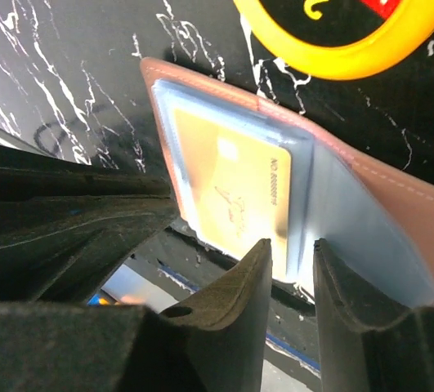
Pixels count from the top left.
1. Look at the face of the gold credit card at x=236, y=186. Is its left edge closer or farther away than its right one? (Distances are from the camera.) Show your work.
Normal (right, down, forward): x=-0.62, y=0.61, z=-0.50
Result: farther away
